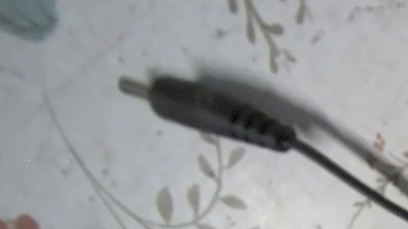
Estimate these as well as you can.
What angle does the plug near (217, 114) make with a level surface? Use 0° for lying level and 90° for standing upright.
2 deg
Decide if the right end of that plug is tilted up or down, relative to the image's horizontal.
down
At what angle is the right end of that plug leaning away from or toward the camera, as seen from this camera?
43 deg toward the camera
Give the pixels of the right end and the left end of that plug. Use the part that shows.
(296, 140) and (119, 81)
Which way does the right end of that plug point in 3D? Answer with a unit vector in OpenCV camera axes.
(0.70, 0.20, -0.68)
